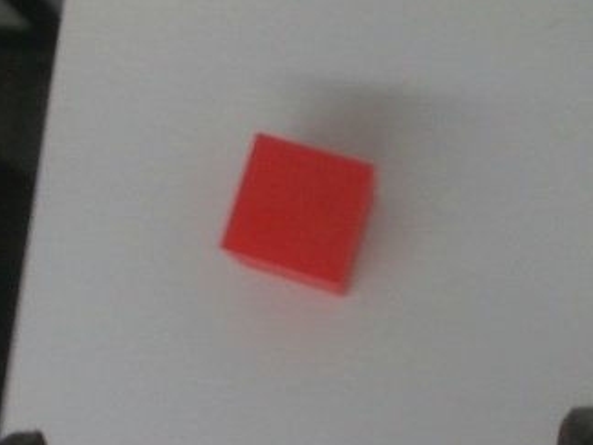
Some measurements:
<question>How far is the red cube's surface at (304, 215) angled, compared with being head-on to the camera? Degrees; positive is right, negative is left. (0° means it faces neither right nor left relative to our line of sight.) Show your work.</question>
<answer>Normal (right, down, forward): [-0.11, -0.23, -0.97]
Result: -6</answer>
